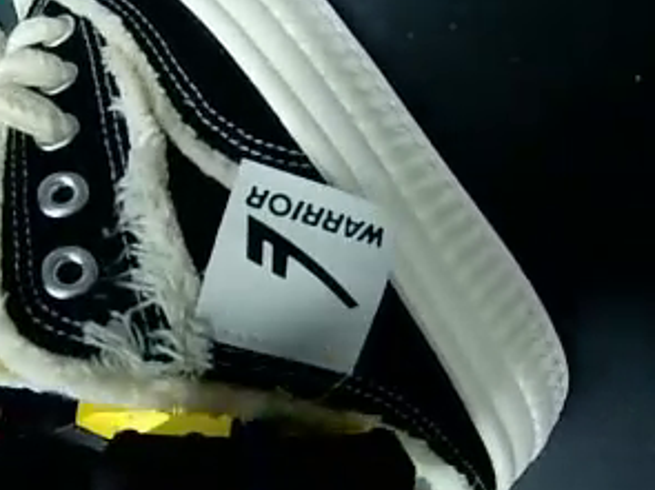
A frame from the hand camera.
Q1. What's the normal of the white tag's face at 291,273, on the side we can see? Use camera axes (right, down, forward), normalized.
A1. [0.12, -0.09, -0.99]

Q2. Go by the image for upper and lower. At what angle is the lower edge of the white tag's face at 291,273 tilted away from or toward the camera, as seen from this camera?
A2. Toward the camera by 2°.

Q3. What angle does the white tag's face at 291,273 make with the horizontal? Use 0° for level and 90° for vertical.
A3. 64°.

